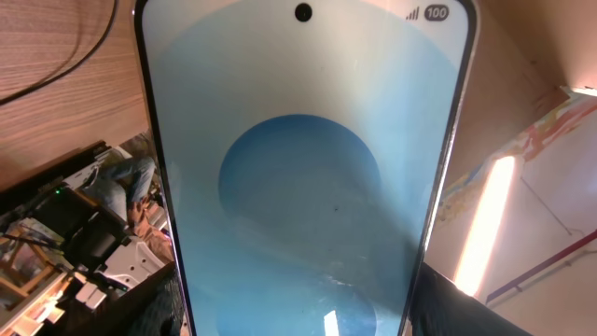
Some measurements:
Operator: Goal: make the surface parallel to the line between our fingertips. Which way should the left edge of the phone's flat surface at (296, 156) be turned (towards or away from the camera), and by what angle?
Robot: 0°.
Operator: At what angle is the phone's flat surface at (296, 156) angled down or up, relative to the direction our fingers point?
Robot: Up by 2°.
